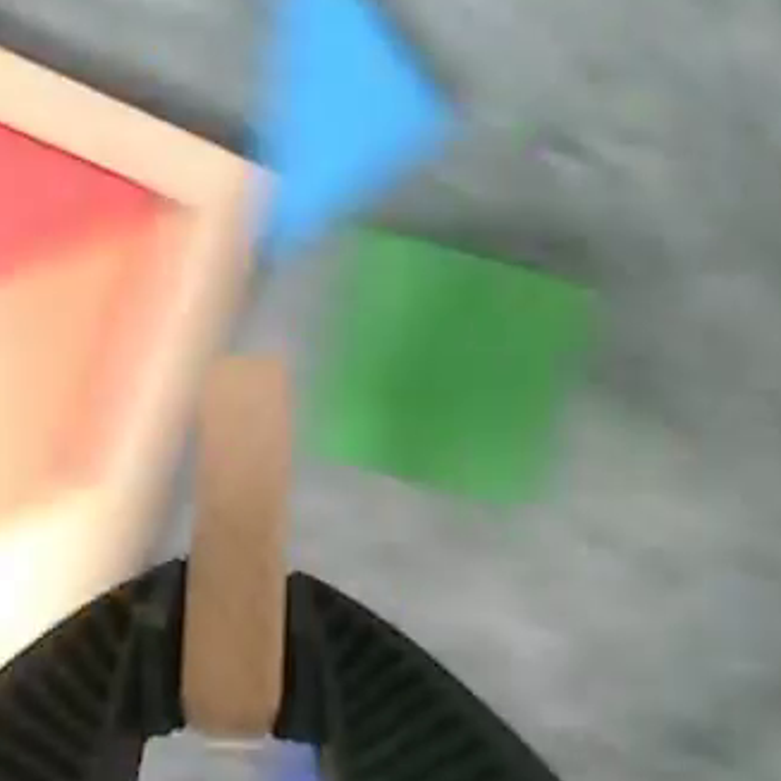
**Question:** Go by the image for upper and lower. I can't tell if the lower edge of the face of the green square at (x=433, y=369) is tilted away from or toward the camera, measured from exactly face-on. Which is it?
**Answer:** away from the camera

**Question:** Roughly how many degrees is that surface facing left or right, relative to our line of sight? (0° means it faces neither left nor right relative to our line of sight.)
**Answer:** right by 9 degrees

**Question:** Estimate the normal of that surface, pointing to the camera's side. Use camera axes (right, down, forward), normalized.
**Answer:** x=0.12, y=0.22, z=-0.97

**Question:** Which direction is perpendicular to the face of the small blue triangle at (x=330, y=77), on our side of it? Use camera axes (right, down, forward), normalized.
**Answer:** x=0.08, y=0.24, z=-0.97

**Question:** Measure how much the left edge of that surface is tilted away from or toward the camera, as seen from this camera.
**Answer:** toward the camera by 2 degrees

